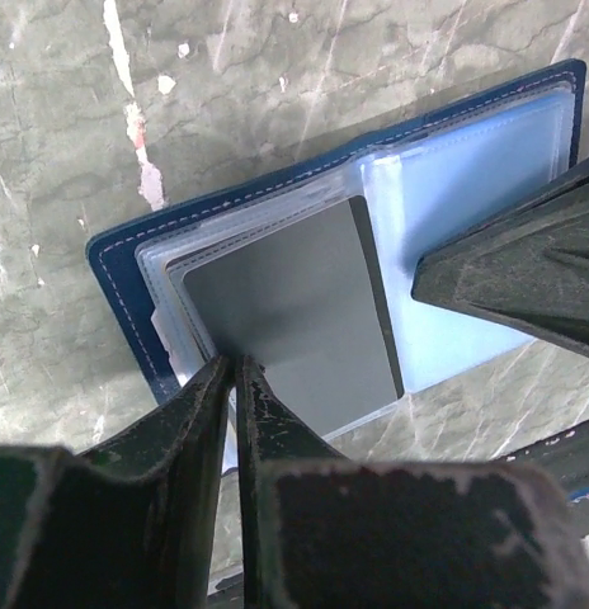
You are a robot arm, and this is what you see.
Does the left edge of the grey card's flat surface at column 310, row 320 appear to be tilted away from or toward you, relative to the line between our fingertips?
toward
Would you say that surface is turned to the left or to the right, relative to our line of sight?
right
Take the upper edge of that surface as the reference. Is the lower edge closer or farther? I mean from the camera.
farther
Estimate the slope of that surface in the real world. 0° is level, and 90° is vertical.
4°
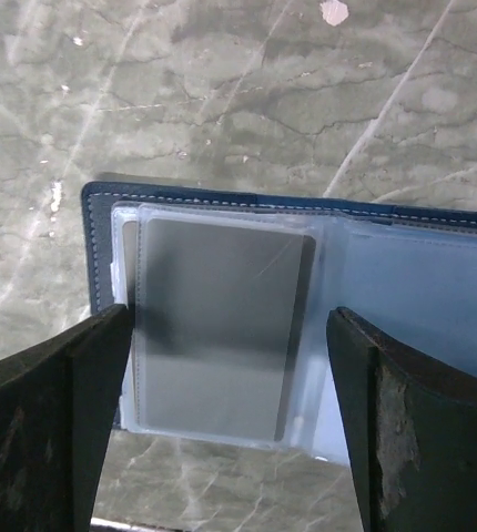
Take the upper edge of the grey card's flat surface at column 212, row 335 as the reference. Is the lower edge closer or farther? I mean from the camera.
farther
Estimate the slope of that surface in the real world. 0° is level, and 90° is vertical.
2°
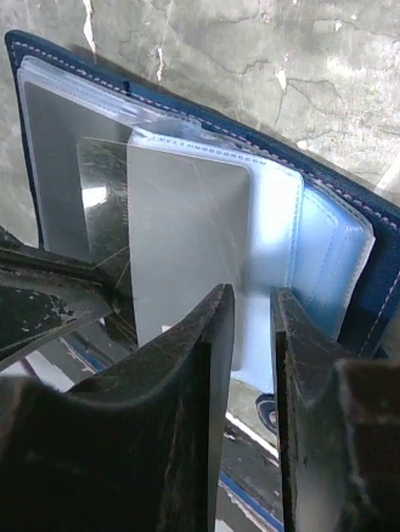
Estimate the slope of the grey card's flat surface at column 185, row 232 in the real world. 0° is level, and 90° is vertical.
17°
